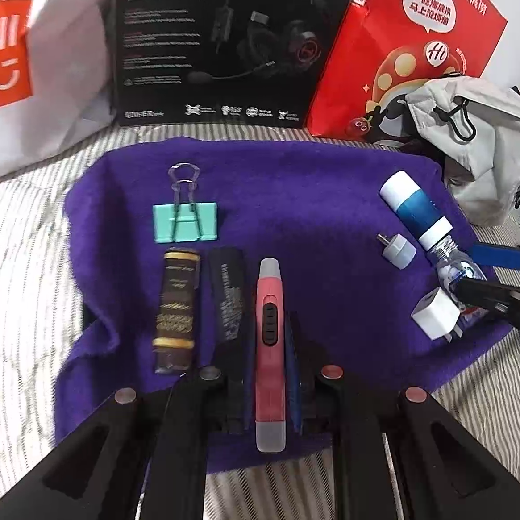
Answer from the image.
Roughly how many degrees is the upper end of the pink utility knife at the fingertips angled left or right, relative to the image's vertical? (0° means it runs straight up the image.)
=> 0 degrees.
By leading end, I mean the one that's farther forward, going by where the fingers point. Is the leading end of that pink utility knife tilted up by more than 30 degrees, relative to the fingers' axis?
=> Yes.
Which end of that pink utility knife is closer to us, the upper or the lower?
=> The lower end.
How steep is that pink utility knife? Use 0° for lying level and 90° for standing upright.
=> 0 degrees.
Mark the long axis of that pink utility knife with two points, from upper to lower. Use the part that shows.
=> (269, 257) and (271, 452)
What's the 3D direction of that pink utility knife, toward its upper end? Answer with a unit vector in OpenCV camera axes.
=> [0.01, -0.87, 0.49]
